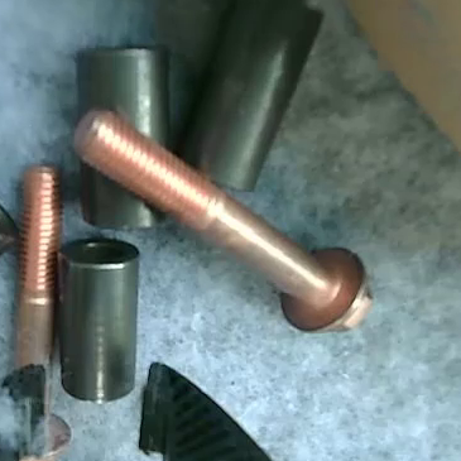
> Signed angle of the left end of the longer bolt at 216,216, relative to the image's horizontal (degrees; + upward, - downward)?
35
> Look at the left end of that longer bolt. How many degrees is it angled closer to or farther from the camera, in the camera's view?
35 degrees closer.
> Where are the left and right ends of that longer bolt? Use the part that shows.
80,121 and 363,318
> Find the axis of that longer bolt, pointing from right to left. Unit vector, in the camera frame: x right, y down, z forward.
x=-0.68, y=-0.49, z=-0.55
